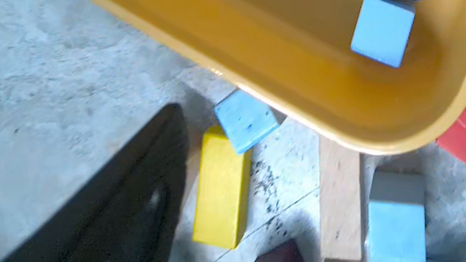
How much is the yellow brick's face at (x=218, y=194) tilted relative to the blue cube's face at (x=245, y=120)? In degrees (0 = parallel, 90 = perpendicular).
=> 1 degree
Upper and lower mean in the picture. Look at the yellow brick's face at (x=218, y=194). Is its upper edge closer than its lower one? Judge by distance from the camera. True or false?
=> true
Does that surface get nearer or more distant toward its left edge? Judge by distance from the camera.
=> more distant
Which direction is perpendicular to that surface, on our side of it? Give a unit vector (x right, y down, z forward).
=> [-0.37, 0.35, -0.86]
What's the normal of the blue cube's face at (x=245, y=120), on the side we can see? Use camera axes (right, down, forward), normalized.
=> [-0.39, 0.36, -0.85]
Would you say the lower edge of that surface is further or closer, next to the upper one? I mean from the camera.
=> further
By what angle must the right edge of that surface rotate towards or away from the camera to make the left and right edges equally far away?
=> turn it away from the camera by 23 degrees
